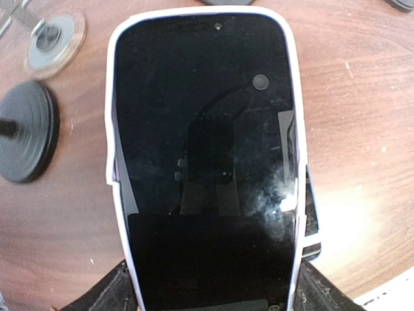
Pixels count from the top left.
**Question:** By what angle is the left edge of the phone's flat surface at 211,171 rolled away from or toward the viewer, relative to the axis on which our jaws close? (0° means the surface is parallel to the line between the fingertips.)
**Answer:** Toward by 2°.

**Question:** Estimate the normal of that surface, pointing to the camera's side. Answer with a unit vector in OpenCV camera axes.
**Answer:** (0.00, 0.04, -1.00)

